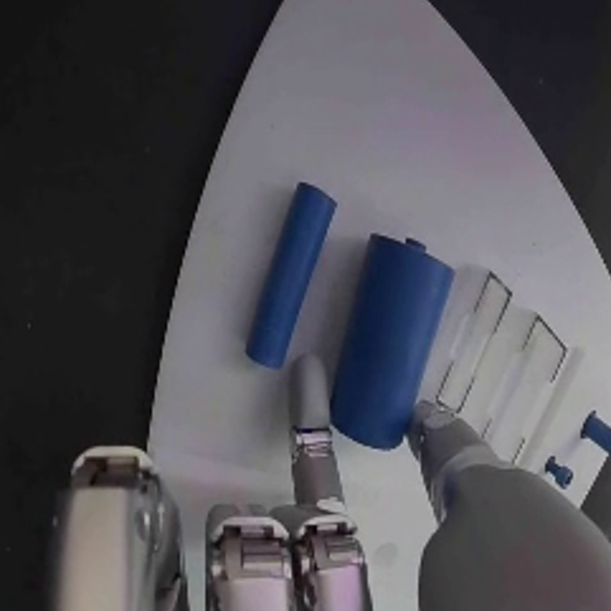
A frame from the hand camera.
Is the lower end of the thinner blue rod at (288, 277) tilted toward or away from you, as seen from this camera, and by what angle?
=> 2 degrees away from me.
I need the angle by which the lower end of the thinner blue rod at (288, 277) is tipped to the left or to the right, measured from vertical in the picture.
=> 19 degrees to the left.
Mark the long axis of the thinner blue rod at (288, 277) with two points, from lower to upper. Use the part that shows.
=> (261, 365) and (320, 190)
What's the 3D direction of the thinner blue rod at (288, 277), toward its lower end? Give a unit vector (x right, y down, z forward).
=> x=-0.38, y=0.92, z=0.08
